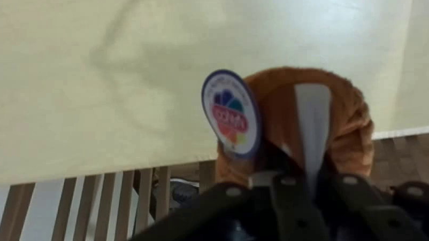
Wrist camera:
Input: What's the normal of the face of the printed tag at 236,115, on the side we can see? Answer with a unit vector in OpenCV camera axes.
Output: (-0.68, 0.22, -0.70)
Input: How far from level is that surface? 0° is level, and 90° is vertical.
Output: 50°
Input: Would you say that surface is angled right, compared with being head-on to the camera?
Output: no
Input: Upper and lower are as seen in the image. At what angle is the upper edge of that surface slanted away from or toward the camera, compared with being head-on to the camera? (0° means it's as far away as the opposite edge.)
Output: toward the camera by 16°
